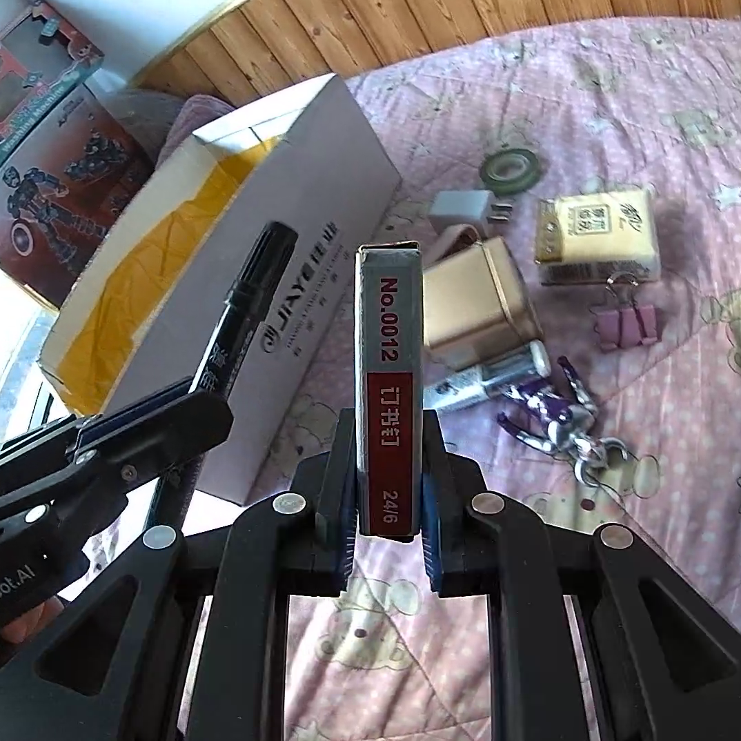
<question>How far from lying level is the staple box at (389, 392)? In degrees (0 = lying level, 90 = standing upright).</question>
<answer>31°.</answer>
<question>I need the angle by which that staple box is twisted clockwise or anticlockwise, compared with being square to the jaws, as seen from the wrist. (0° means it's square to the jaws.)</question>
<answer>1° clockwise.</answer>
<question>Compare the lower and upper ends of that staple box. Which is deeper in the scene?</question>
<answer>Lower.</answer>
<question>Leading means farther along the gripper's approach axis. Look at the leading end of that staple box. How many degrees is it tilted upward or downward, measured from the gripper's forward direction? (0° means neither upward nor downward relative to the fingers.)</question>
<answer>74° up.</answer>
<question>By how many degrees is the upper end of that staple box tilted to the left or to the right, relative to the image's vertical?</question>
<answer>2° right.</answer>
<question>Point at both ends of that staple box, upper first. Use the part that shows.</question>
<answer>(393, 242) and (385, 542)</answer>
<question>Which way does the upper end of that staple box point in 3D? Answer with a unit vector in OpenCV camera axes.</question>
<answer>(0.02, -0.99, -0.11)</answer>
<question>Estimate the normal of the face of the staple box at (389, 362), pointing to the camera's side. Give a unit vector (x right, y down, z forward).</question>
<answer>(-0.05, 0.12, -0.99)</answer>
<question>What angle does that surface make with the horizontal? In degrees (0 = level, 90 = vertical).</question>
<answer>44°.</answer>
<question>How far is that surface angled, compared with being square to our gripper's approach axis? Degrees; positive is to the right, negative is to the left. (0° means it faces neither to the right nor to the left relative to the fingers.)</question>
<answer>-1</answer>
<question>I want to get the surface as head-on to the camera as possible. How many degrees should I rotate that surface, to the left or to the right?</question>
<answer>0°.</answer>
